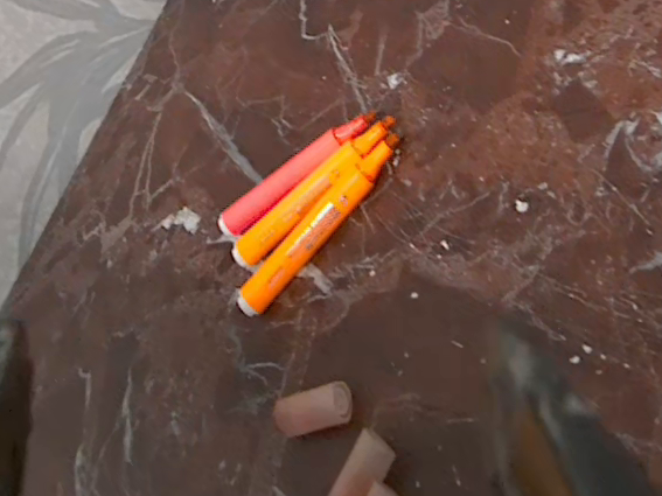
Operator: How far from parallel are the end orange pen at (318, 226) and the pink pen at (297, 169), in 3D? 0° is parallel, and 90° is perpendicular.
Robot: 15°
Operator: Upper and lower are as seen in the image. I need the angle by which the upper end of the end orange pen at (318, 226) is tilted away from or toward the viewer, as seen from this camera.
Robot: 16° toward the viewer
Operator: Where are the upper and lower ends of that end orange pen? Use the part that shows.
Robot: (391, 146) and (242, 311)
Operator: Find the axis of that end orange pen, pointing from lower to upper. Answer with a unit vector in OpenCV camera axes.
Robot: [0.70, -0.67, -0.27]
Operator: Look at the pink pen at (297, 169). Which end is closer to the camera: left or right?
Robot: the right end
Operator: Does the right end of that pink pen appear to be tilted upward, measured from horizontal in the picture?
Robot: yes
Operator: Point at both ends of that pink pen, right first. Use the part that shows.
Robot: (371, 109) and (221, 231)
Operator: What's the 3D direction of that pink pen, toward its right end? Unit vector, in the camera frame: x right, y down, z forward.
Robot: [0.74, -0.49, -0.46]
